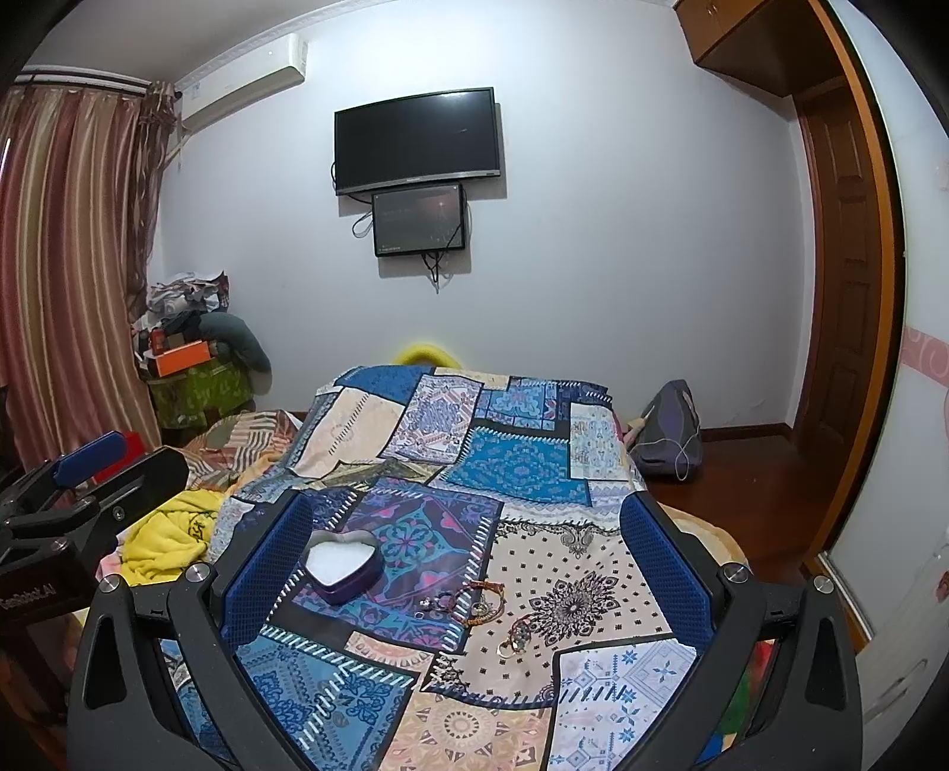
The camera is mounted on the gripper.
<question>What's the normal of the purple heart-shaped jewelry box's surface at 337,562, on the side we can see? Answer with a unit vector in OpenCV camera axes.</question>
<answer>x=-0.10, y=-0.95, z=-0.31</answer>
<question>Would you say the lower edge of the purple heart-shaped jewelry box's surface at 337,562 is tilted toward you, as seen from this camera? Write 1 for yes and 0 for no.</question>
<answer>1</answer>
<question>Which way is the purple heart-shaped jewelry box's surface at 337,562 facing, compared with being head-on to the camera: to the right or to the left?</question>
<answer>left</answer>
